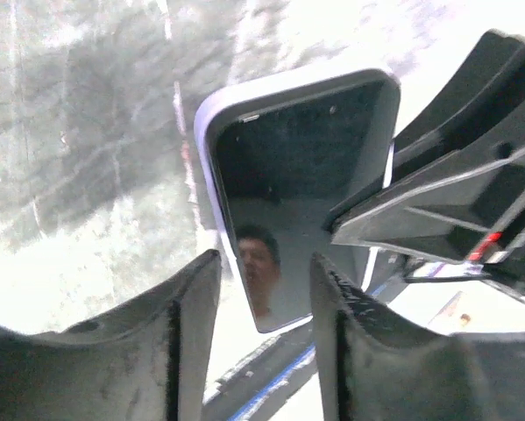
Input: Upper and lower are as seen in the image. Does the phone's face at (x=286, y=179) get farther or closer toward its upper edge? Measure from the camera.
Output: closer
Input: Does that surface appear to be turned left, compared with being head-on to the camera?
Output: nope
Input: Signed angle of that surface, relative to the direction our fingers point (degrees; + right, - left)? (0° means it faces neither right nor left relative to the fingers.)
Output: 25
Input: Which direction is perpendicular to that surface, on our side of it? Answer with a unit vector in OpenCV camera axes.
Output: (0.38, 0.61, -0.70)
